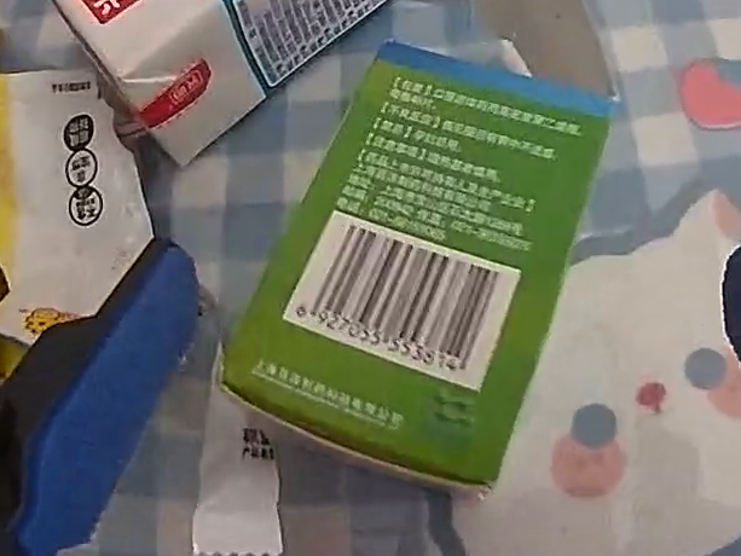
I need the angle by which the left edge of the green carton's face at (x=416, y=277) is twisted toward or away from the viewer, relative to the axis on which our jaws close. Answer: away by 1 deg
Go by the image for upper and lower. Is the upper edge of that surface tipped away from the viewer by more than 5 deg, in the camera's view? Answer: yes
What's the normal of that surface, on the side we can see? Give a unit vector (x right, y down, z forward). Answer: x=-0.12, y=-0.33, z=-0.93
